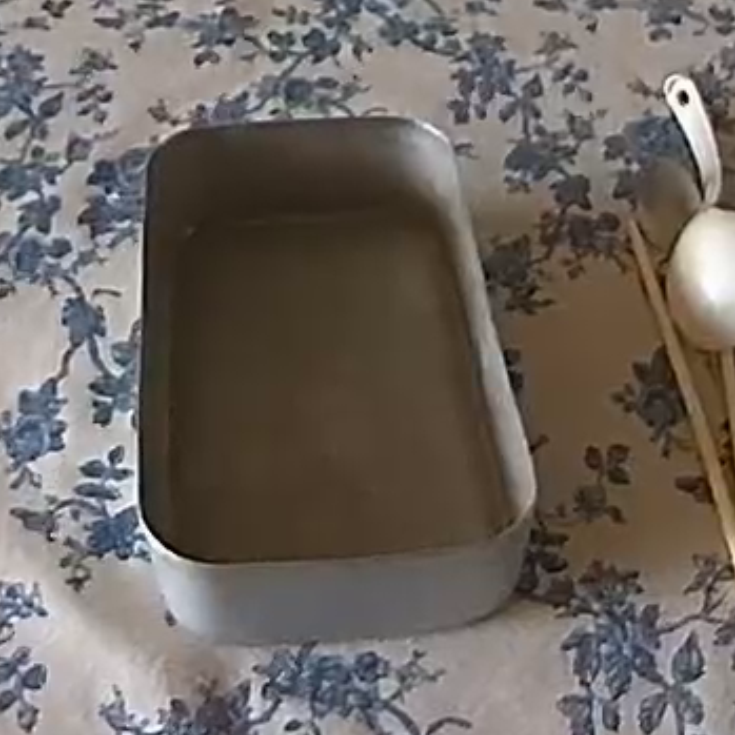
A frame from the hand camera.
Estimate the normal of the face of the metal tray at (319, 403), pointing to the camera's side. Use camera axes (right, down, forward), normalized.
[-0.01, -0.62, -0.78]

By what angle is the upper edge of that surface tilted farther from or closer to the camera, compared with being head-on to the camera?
37 deg farther from the camera.

